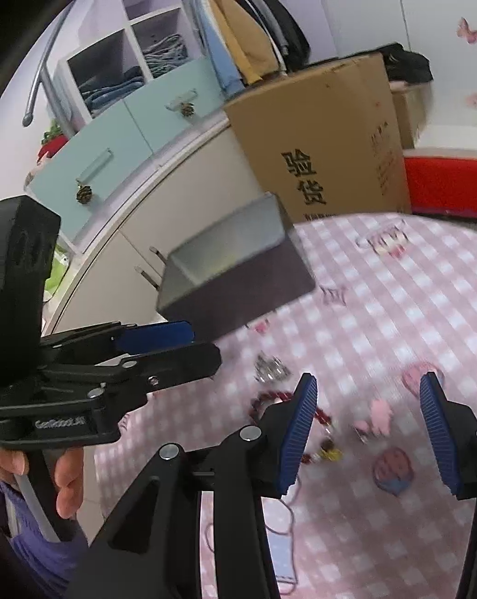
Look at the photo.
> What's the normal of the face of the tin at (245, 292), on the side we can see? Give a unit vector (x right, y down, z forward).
[0.06, 0.69, -0.72]
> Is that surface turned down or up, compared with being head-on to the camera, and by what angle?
down by 42 degrees
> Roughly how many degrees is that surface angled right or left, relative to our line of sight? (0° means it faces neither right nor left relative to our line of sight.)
right by 6 degrees
